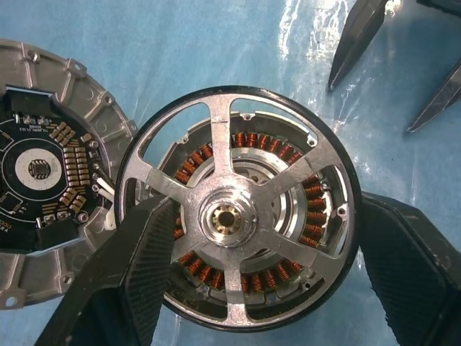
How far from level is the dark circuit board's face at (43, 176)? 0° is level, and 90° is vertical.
64°.
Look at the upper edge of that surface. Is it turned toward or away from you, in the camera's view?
Away.
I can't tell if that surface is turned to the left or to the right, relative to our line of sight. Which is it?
Right.
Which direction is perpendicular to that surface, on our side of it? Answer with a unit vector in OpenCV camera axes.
x=0.80, y=-0.15, z=-0.58
